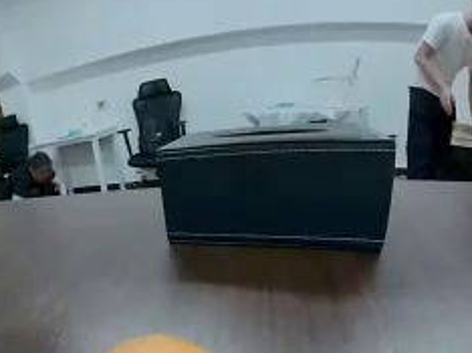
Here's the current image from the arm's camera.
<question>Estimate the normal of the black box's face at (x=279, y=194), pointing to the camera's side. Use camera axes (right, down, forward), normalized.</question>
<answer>x=-0.12, y=0.25, z=-0.96</answer>
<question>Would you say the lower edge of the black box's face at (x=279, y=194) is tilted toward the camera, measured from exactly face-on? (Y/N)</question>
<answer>N</answer>
